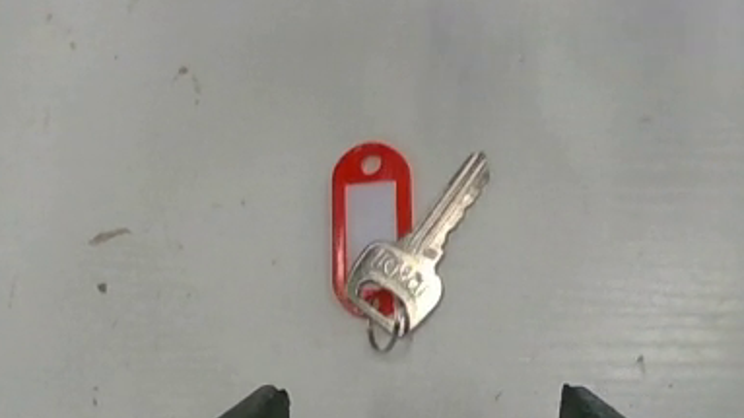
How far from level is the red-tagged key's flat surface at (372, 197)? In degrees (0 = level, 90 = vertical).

1°.

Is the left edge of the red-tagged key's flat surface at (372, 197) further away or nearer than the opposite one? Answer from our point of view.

Further away.

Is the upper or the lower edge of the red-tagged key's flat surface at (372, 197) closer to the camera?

The lower edge.

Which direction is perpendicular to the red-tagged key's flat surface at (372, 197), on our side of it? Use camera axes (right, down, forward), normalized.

x=-0.35, y=-0.28, z=-0.89

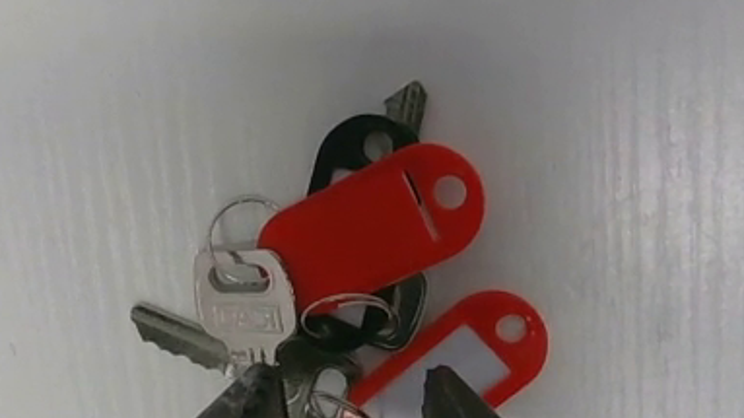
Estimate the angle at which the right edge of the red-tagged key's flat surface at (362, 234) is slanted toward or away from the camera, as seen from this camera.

Toward the camera by 16°.

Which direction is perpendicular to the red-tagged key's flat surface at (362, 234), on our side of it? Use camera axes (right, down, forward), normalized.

x=-0.27, y=0.11, z=-0.96

